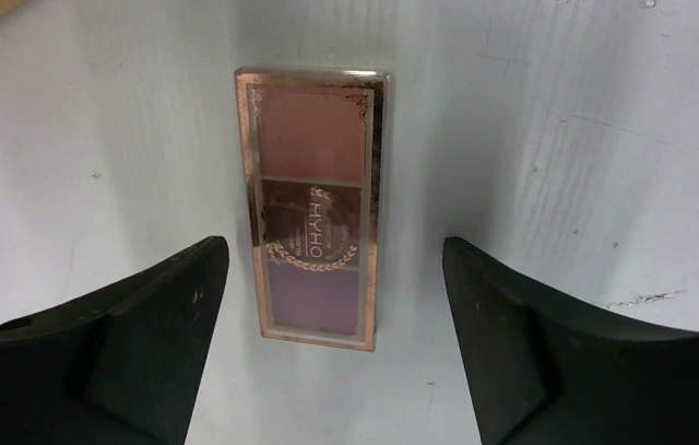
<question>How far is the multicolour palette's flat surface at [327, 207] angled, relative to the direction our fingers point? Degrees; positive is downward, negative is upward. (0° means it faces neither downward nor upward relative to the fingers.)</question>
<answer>-24</answer>
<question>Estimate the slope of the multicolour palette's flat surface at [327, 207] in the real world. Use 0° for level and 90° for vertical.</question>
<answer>1°</answer>
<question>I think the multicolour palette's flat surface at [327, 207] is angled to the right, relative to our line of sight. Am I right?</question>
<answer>no</answer>
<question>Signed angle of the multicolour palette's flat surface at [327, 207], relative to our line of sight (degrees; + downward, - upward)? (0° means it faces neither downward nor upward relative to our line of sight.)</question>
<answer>27</answer>
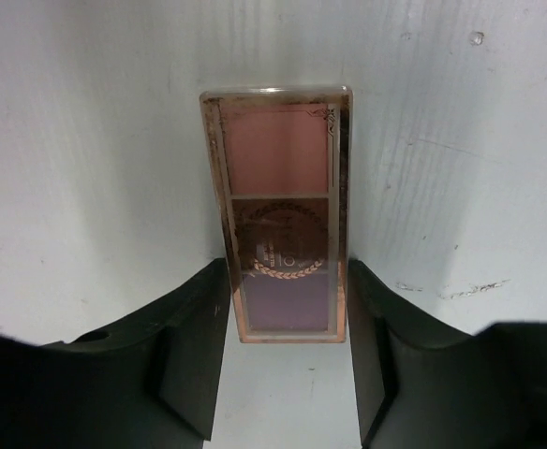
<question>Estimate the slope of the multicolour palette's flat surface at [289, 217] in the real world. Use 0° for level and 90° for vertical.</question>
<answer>2°</answer>
